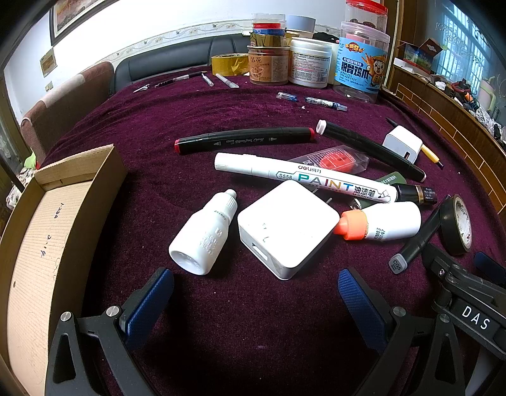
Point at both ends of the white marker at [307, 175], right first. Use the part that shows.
[397, 198] and [214, 160]

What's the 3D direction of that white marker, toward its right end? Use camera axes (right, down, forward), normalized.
[0.97, 0.19, -0.18]

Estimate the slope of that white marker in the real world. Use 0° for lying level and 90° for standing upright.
0 deg

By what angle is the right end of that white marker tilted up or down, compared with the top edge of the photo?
12 deg down

